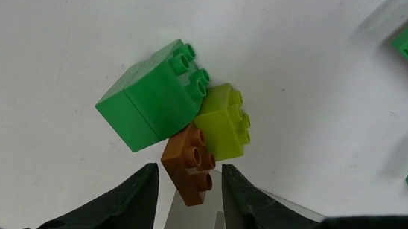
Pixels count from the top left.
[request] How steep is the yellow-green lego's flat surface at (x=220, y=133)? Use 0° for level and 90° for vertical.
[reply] 4°
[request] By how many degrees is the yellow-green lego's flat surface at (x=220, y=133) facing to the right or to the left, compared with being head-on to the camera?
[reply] 4° left
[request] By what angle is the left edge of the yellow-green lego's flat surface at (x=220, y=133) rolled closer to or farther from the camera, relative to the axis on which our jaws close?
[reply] 7° farther
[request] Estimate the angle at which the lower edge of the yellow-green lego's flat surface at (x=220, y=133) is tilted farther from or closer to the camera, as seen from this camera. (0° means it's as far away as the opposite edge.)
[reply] 32° farther
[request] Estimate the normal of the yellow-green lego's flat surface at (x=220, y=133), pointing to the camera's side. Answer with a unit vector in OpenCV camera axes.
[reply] [-0.10, 0.47, -0.88]
